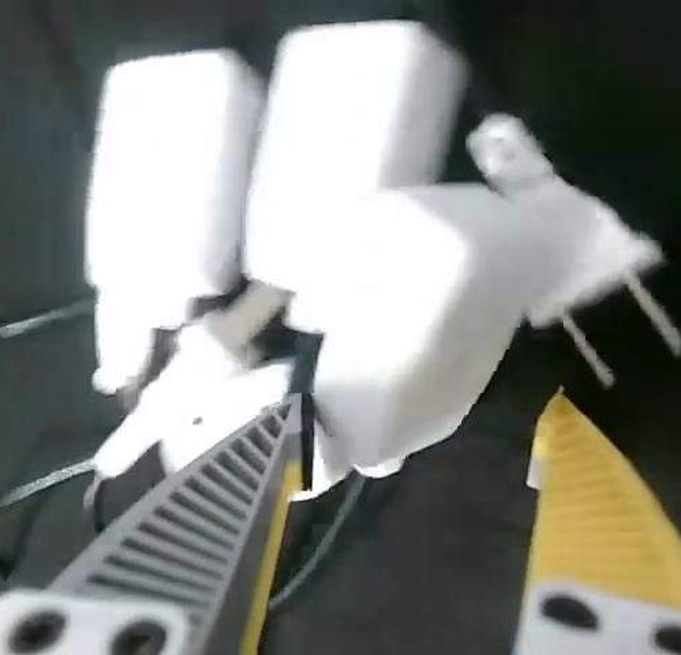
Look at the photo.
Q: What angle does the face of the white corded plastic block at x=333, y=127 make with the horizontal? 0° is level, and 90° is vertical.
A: 5°.
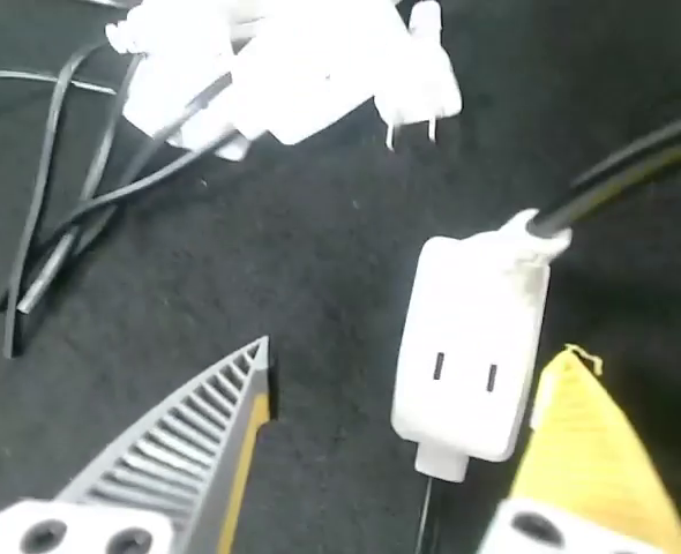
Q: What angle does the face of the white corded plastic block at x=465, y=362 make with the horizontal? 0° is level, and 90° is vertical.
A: 5°.
